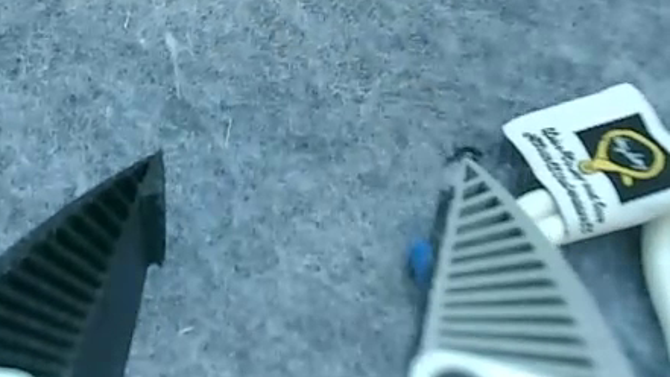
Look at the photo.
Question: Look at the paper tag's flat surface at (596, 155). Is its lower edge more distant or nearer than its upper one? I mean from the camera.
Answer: Nearer.

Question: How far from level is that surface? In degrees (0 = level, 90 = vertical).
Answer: 11 degrees.

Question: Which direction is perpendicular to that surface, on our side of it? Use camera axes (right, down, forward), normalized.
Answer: x=-0.02, y=-0.31, z=-0.95

